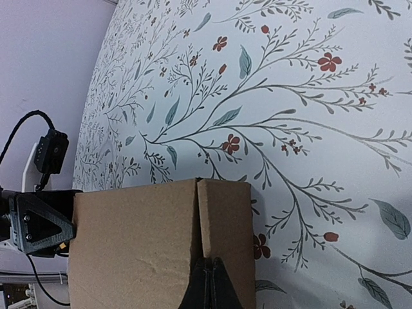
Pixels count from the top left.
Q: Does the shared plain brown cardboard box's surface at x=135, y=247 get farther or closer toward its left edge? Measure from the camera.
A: Farther
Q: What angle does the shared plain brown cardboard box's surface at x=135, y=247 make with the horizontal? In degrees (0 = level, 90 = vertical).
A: 12 deg
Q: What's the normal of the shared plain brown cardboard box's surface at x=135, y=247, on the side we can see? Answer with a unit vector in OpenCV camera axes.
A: x=-0.60, y=-0.29, z=-0.74
